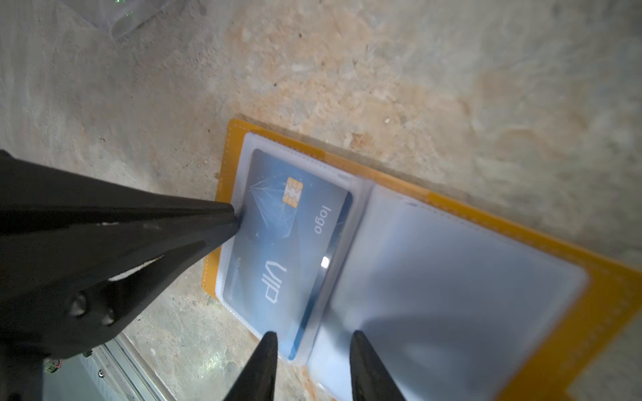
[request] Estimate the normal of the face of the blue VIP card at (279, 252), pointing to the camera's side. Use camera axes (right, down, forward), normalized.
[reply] [-0.45, 0.08, -0.89]
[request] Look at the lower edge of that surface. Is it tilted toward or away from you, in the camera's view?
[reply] away
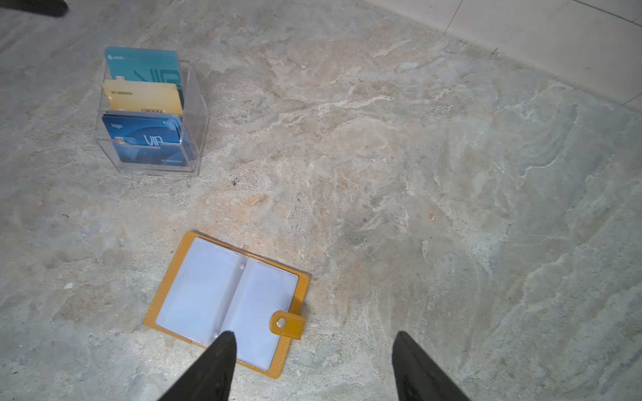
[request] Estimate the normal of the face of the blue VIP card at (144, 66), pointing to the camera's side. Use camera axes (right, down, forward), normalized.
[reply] [0.02, 0.43, -0.90]
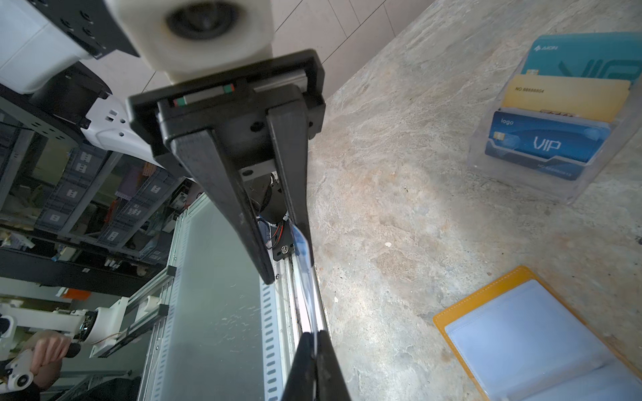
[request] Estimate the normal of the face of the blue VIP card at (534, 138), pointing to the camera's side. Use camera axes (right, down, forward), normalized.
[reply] [-0.82, 0.50, -0.27]
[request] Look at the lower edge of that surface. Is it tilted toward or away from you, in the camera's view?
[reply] away
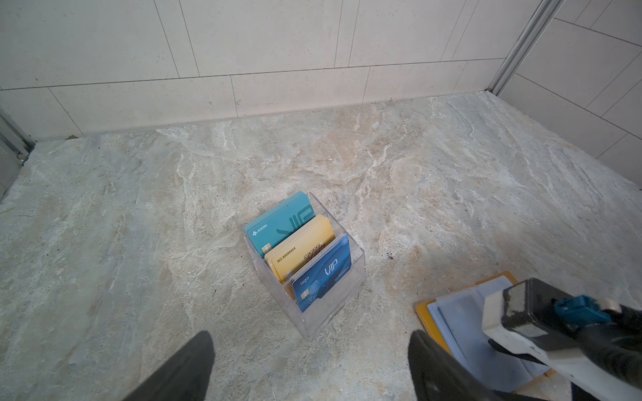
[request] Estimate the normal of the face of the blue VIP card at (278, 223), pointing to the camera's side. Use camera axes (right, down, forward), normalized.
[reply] [0.60, -0.02, -0.80]
